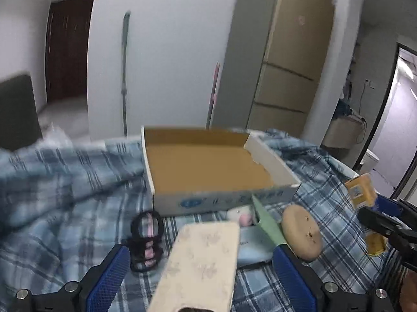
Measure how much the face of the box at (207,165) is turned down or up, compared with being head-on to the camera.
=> up by 57 degrees
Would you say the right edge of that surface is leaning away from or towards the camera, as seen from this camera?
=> away
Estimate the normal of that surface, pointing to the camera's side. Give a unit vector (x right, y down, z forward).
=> x=0.22, y=-0.84, z=-0.50
